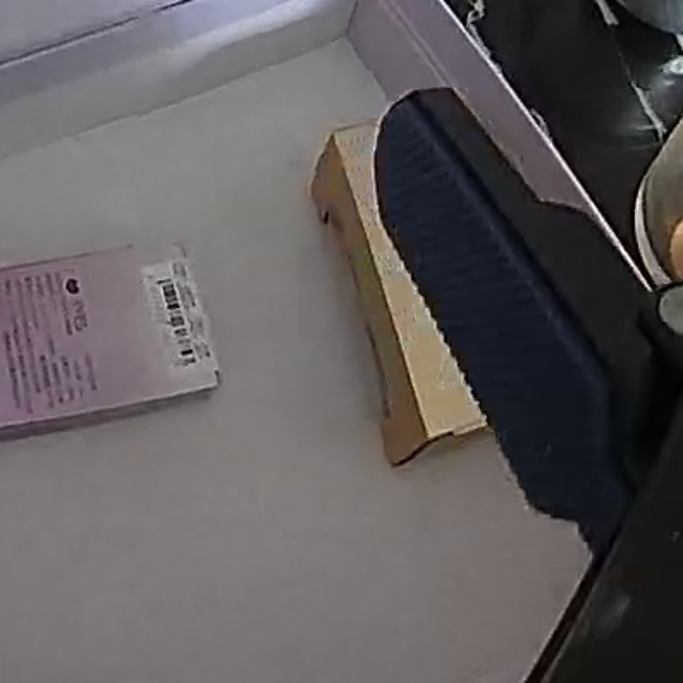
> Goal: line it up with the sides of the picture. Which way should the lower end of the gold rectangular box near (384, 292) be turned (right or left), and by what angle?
turn it 21° left
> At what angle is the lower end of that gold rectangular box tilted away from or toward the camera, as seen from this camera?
19° toward
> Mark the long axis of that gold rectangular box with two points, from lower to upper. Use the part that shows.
(442, 449) and (322, 135)
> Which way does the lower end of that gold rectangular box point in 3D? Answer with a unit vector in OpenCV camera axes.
x=0.33, y=0.90, z=-0.29
